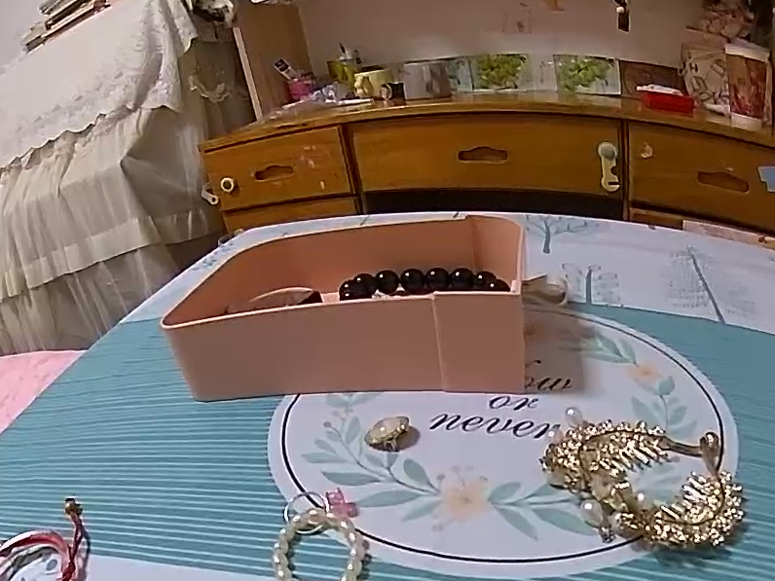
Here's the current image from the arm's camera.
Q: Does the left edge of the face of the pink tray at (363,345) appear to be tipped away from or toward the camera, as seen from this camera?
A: away
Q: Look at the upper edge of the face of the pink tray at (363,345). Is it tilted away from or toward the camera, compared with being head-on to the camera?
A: toward
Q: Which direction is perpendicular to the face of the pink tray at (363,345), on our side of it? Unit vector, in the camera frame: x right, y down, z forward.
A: [-0.22, 0.39, -0.89]
